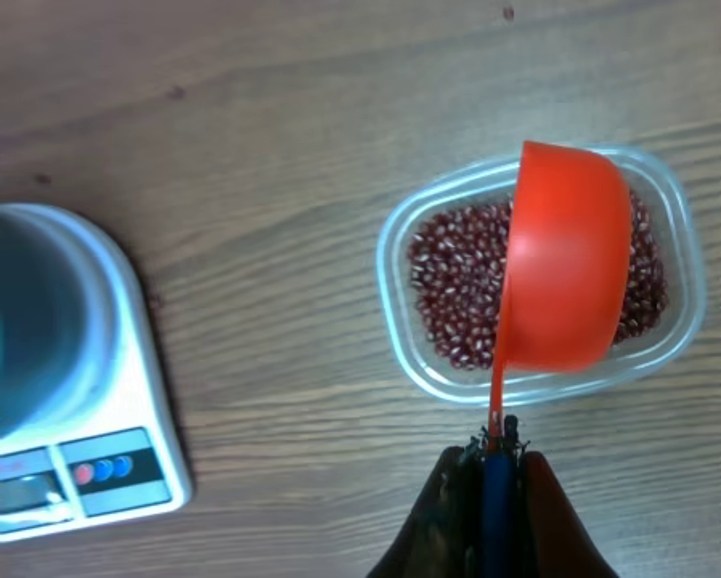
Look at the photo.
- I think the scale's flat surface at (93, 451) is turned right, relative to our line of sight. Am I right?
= No
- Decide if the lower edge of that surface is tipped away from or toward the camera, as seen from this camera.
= Away from the camera
